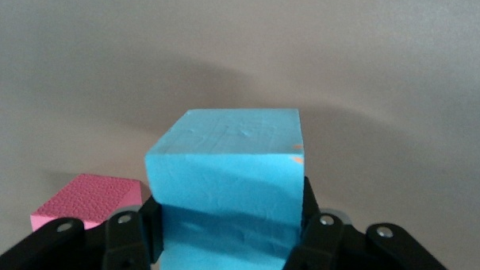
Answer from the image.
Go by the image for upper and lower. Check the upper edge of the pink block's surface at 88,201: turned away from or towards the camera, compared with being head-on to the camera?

away

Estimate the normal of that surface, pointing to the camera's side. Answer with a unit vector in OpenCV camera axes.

[0.02, -0.90, -0.44]

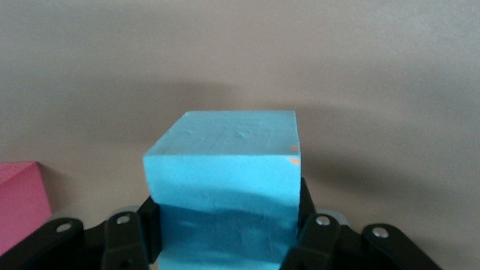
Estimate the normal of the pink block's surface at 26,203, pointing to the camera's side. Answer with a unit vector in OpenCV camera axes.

[0.99, -0.12, -0.10]

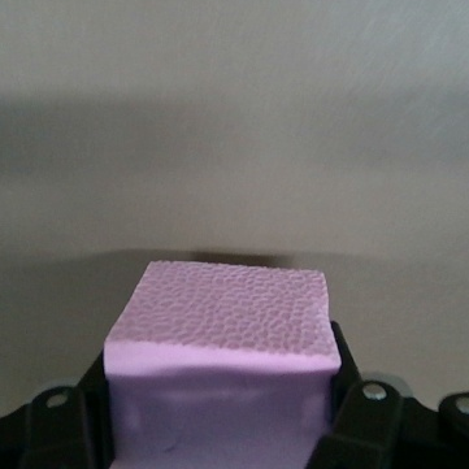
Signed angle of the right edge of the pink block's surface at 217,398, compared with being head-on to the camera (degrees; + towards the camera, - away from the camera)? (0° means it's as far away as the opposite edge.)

5

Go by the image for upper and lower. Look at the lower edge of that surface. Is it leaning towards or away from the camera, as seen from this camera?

away

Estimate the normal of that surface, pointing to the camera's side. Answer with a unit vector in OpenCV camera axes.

[-0.05, 0.28, -0.96]

